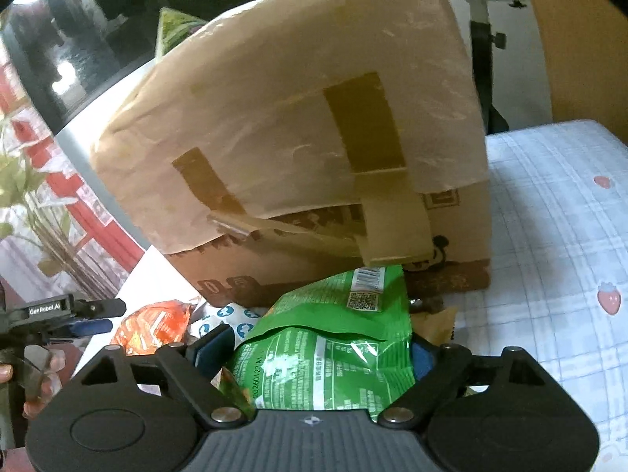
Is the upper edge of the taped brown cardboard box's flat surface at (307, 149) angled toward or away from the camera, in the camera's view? toward
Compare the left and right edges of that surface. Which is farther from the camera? left
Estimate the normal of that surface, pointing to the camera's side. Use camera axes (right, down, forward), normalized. [-0.22, 0.69, -0.69]
